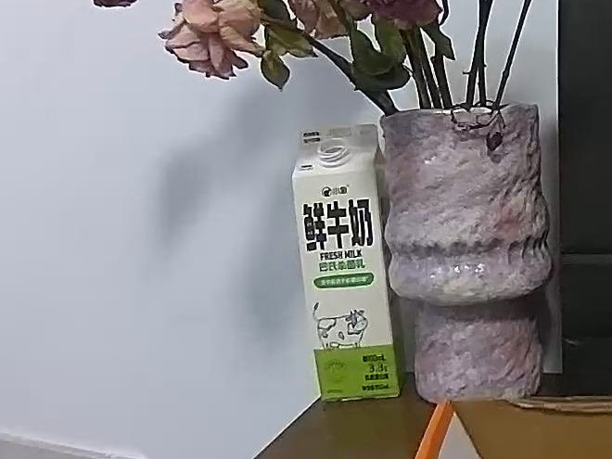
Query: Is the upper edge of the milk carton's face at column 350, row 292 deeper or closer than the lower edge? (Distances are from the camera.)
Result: Closer
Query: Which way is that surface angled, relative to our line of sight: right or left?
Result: Left
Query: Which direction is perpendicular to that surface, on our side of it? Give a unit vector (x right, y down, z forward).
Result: [-0.26, 0.14, -0.96]
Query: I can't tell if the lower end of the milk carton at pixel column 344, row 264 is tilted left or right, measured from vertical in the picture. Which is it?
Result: Right
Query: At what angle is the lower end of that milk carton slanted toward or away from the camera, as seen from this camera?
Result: Away by 9 degrees
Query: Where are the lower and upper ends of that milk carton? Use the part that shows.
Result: column 367, row 399 and column 328, row 128
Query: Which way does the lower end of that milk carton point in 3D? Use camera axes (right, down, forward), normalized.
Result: [0.15, 0.98, 0.09]
